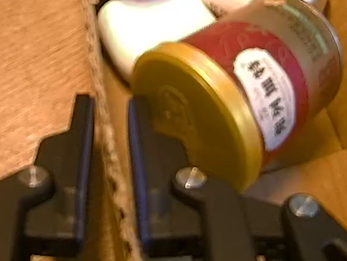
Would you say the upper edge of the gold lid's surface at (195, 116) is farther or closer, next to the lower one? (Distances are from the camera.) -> Closer.
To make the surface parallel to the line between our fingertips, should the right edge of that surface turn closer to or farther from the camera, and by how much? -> Turn it farther from the camera by 52°.
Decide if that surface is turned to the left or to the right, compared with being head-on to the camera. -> Left.
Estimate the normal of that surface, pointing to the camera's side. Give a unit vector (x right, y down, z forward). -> (-0.68, 0.46, -0.57)
